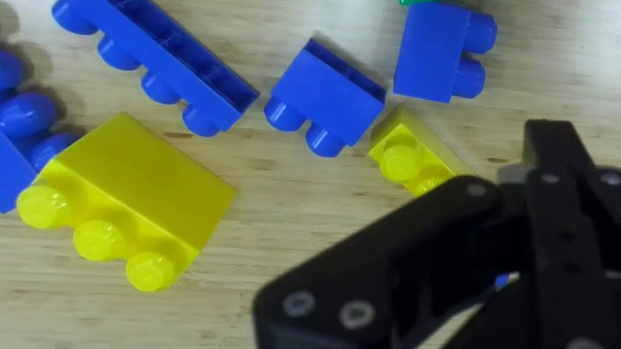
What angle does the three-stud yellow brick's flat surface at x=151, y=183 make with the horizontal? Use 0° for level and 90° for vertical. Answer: 90°
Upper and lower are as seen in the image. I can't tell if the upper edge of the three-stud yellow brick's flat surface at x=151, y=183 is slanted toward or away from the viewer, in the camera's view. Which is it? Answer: away from the viewer
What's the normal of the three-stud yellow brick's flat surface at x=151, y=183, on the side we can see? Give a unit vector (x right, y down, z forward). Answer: (0.58, -0.67, -0.45)
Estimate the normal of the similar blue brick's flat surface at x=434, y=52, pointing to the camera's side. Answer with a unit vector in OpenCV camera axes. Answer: (-0.17, 0.45, -0.88)
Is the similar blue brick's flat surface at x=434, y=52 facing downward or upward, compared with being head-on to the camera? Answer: downward
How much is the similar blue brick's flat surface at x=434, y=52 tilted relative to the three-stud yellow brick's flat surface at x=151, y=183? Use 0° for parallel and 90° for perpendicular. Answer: 90°
